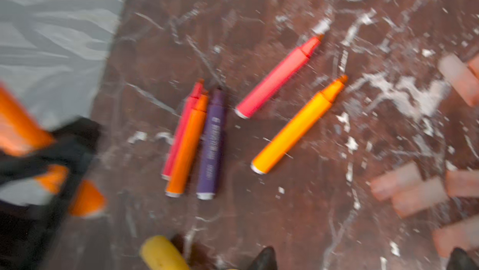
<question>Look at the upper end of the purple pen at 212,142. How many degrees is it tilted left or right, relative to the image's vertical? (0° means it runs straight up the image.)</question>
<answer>Right by 7°</answer>
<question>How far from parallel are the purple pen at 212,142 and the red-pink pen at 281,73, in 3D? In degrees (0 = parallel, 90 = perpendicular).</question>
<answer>62°</answer>
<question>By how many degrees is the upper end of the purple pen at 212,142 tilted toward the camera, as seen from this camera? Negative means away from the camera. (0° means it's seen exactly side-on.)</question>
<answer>-13</answer>
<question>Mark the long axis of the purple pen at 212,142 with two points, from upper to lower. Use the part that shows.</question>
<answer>219,89 and 205,199</answer>
